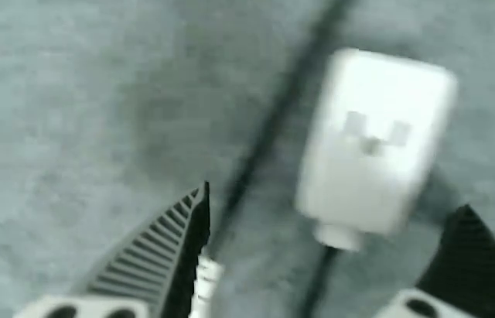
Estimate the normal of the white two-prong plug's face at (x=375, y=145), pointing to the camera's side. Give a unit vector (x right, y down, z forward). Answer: x=-0.23, y=0.20, z=-0.95
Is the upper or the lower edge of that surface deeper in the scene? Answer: lower
